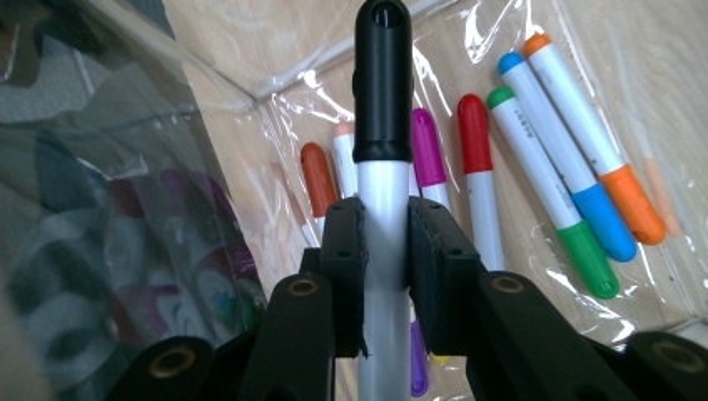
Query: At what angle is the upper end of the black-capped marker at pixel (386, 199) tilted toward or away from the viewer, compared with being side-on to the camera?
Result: 1 degree toward
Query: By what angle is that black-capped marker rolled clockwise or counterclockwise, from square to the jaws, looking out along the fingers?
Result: 2 degrees CCW
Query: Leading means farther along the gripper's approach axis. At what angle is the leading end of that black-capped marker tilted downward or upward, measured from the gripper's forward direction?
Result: 73 degrees up
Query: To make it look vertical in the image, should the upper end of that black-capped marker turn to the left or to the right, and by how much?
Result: turn it 1 degree right
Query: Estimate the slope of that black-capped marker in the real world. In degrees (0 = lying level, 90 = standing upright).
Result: 1 degree
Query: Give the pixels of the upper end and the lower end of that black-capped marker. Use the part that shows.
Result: (381, 0) and (390, 399)
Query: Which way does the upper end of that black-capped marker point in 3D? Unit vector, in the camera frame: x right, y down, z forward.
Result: (-0.02, -1.00, -0.01)
